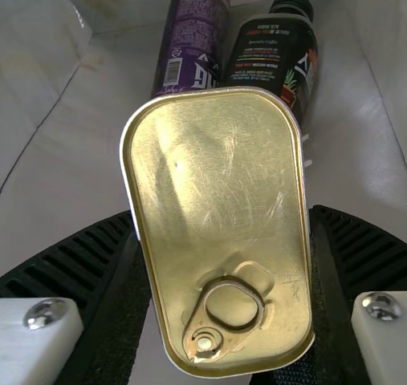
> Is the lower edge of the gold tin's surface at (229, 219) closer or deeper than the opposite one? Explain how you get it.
Normal (right, down, forward): [-0.08, 0.13, -0.99]
Result: deeper
